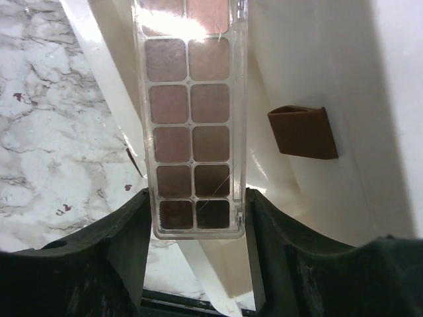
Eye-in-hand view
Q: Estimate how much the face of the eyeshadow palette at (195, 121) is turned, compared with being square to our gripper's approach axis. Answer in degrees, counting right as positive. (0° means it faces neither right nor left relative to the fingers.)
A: 0
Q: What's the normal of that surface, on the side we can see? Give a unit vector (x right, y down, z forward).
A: (-0.02, 0.26, -0.96)
